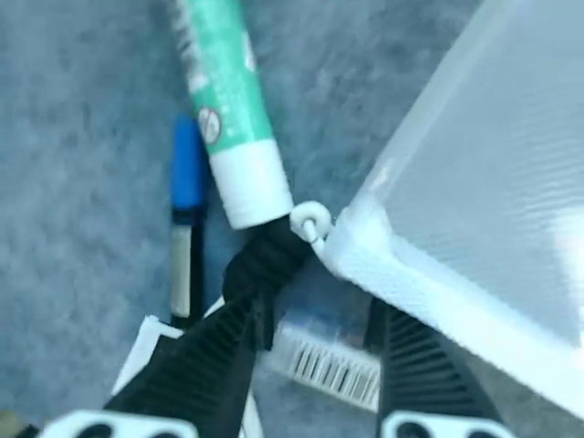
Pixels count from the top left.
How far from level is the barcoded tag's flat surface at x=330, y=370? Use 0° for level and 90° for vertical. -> 5°
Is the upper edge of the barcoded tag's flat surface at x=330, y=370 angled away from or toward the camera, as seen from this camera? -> Toward
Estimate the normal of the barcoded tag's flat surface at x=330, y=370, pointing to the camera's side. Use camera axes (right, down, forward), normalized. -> [-0.18, 0.09, -0.98]
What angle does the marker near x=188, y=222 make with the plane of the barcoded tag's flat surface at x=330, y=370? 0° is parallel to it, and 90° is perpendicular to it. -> 3°
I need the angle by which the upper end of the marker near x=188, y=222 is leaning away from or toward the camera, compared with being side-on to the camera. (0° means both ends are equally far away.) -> 11° toward
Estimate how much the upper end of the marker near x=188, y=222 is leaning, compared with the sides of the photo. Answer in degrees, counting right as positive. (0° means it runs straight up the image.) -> 1
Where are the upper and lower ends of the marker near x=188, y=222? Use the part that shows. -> x=191, y=117 and x=186, y=328
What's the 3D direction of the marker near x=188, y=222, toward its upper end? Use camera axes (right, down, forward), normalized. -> [0.06, -0.98, -0.16]
